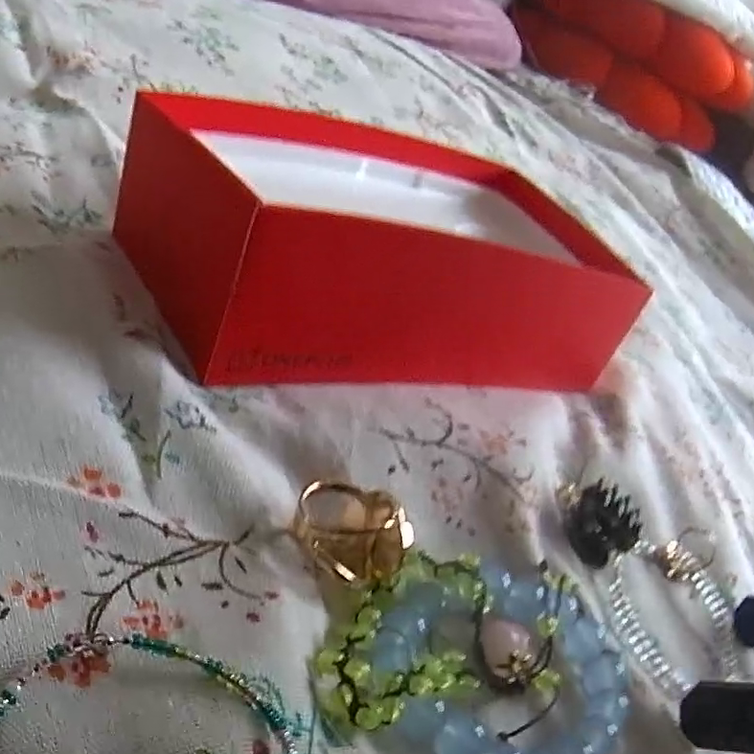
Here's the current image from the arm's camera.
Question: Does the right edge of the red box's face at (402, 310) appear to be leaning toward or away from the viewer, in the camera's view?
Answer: away

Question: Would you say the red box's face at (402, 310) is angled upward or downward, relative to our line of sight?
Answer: down

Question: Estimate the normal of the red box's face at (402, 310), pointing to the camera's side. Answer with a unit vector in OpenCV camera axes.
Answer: [0.48, 0.62, -0.61]

